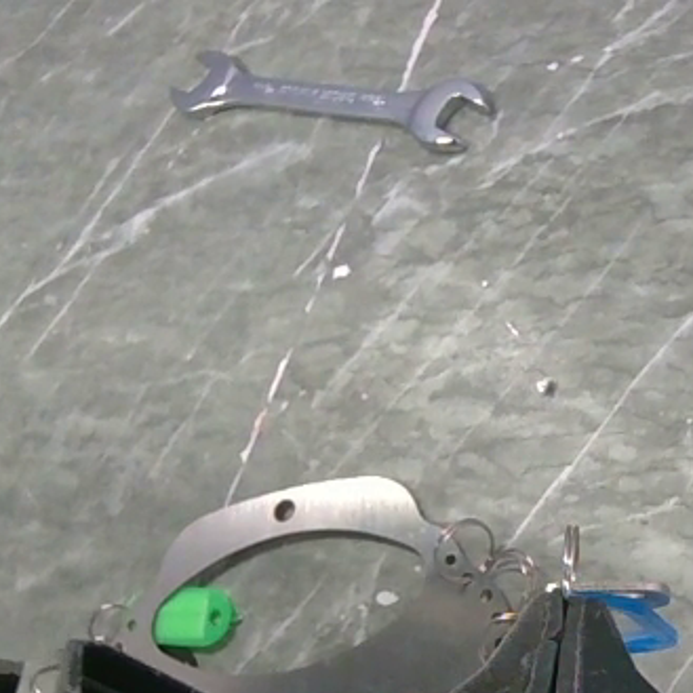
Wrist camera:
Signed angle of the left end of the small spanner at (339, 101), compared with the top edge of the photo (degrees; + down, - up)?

-8

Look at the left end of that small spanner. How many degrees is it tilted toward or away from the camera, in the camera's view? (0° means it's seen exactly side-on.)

45 deg away from the camera.

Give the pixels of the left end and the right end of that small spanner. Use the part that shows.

(170, 78) and (493, 122)

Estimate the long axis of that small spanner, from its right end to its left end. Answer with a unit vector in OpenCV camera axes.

[-0.73, -0.20, 0.66]

